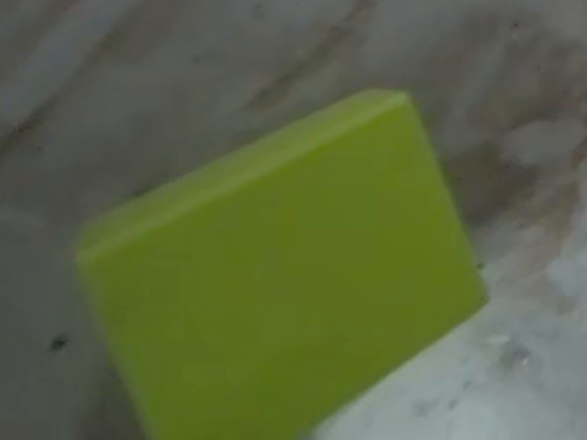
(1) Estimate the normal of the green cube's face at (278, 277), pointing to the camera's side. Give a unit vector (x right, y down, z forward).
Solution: x=0.11, y=0.11, z=-0.99
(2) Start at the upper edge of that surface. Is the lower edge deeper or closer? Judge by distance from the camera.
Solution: Deeper
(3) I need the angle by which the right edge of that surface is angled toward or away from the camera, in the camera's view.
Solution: 6 degrees away
